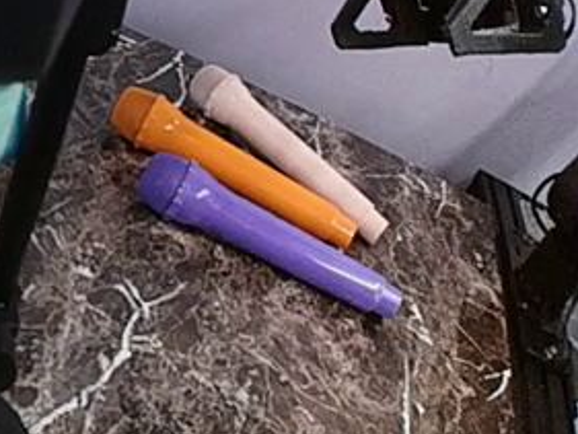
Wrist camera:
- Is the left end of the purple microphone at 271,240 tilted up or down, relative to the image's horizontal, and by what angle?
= up by 29°
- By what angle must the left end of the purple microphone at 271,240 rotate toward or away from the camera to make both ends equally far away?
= turn it away from the camera by 15°
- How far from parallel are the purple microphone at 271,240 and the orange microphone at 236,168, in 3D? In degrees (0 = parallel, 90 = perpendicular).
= 4°
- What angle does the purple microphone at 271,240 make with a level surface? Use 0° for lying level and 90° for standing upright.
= 5°
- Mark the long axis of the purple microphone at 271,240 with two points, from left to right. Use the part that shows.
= 145,171 and 397,310
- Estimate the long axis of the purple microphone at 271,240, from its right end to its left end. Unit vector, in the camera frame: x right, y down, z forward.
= [-0.85, -0.46, -0.25]
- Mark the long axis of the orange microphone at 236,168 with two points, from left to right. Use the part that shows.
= 118,100 and 352,240
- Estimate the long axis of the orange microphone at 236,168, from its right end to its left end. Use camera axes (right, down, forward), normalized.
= [-0.84, -0.50, -0.20]
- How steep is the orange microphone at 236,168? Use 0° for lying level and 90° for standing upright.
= 5°
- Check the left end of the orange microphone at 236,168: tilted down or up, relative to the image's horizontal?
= up
